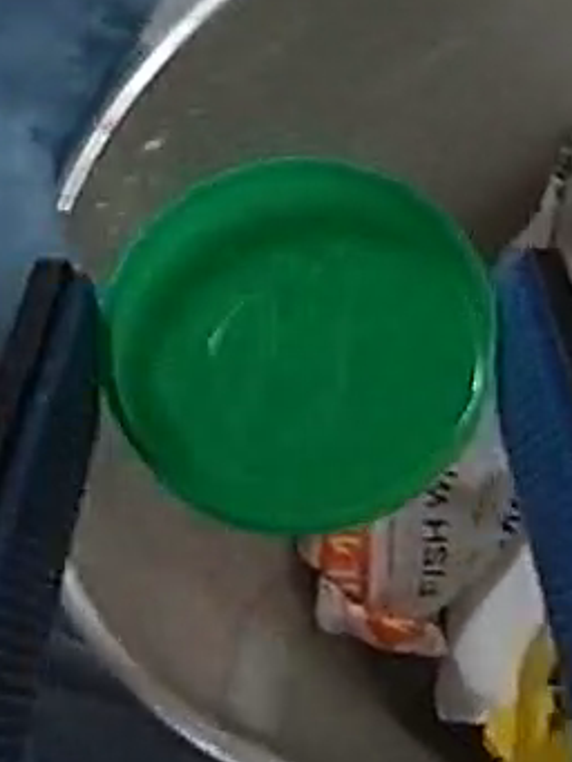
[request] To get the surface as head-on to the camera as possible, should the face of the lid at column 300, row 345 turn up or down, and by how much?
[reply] turn it down by 8°
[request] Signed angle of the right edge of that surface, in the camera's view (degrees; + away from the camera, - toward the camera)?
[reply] -2
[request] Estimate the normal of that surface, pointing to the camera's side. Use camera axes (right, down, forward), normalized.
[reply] x=-0.05, y=-0.11, z=-0.99
